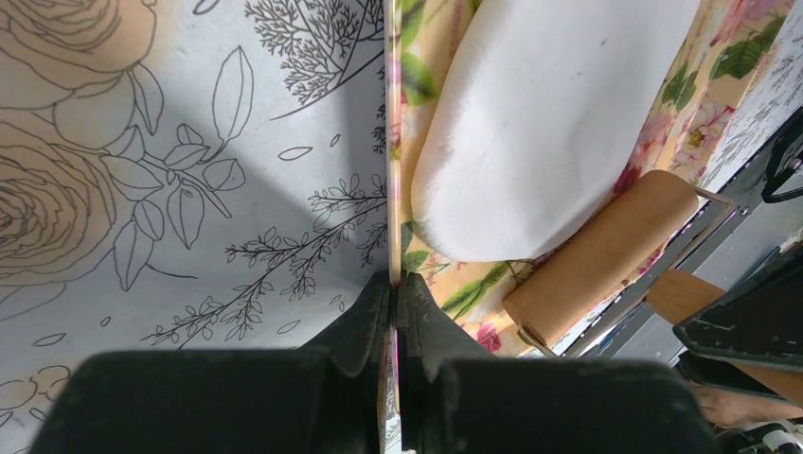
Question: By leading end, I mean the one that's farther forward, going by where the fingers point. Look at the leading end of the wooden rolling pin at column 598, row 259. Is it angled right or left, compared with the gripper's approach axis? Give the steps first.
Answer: Ends: right column 684, row 181; left column 521, row 328
Axis, left to right (right, down, forward): [0.74, -0.67, 0.00]
Fingers: [0.00, -0.76, 0.65]
Result: right

